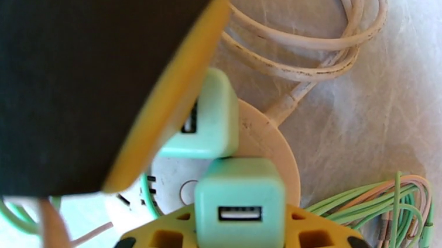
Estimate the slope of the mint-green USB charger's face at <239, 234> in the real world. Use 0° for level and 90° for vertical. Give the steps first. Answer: Normal (right, down, forward): [-0.09, 0.00, -1.00]
Up: [0.01, 0.05, -1.00]
Result: 6°
